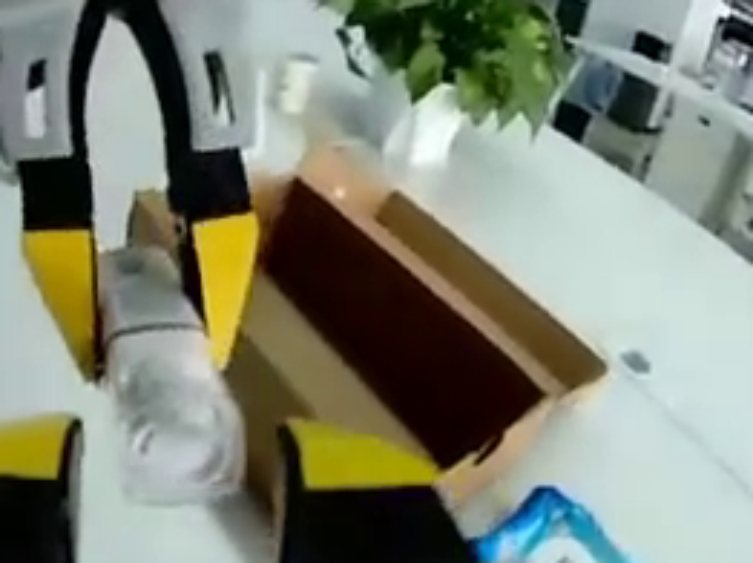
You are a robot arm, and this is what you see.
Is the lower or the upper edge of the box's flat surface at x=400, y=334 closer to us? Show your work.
Normal (right, down, forward): [-0.62, 0.08, -0.78]
Result: Upper.
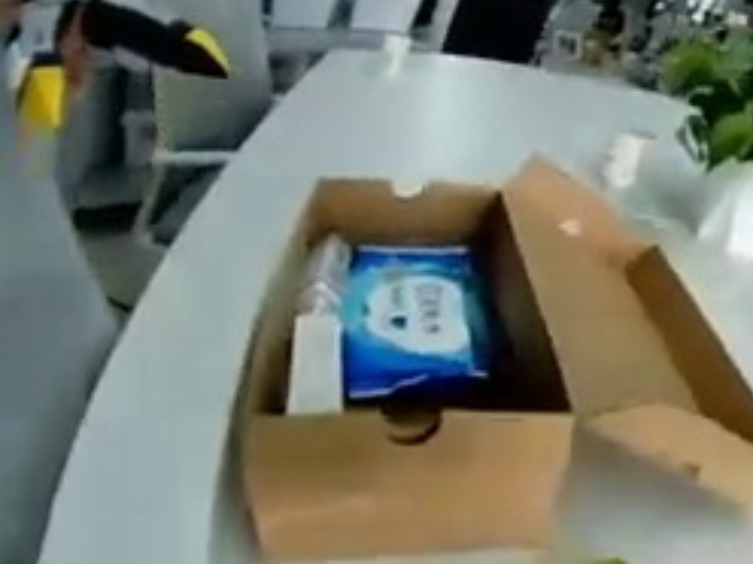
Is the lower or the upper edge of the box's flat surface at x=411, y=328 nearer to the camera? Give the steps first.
Normal (right, down, forward): [0.04, -0.88, -0.47]
Result: Lower.
